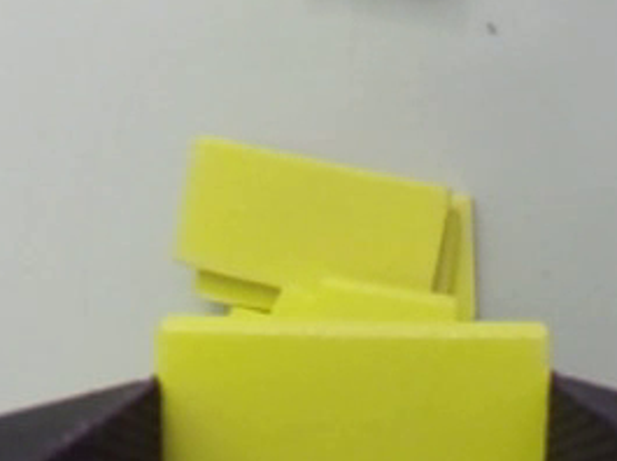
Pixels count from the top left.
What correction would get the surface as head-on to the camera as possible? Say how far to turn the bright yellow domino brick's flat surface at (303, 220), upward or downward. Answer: turn it upward by 3°
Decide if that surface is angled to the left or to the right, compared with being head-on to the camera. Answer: to the left
